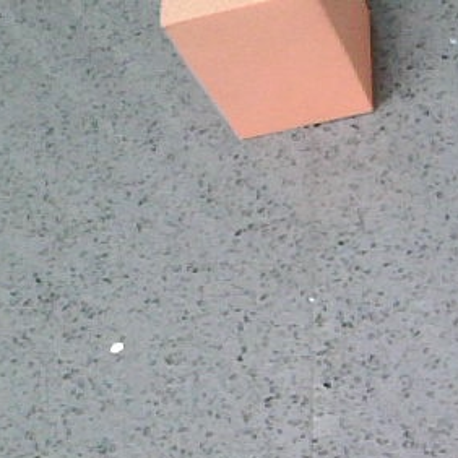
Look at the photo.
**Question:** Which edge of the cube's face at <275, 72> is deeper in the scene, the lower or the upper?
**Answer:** Lower.

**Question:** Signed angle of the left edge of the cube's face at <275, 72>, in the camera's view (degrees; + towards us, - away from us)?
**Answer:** -3

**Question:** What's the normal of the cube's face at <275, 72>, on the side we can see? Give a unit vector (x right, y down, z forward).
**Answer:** x=-0.05, y=0.82, z=-0.57

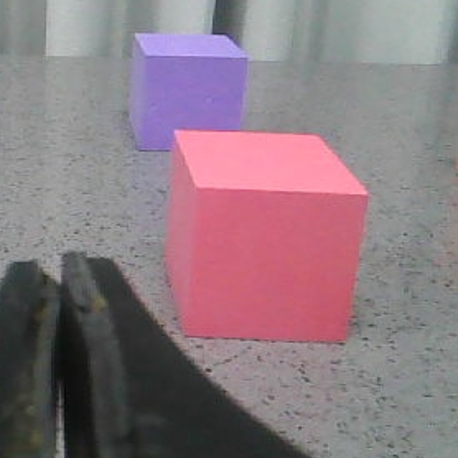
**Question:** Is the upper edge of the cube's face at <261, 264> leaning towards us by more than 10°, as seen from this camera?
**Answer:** Yes.

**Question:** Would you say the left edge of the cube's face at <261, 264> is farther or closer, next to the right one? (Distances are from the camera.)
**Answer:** Closer.

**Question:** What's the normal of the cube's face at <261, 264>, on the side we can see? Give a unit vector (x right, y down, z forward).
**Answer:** x=0.14, y=0.44, z=-0.89

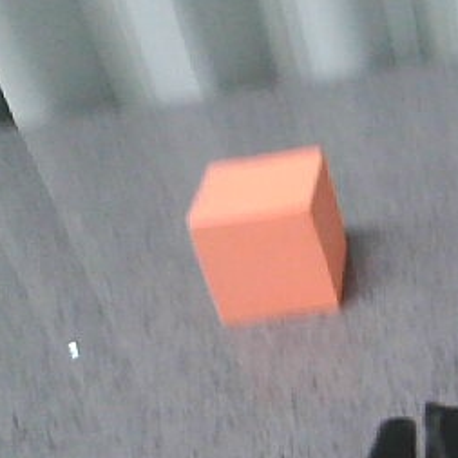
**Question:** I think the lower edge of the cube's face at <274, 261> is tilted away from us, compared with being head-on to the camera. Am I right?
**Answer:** Yes.

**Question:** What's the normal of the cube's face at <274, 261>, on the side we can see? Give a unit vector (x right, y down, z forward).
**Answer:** x=-0.16, y=0.54, z=-0.82

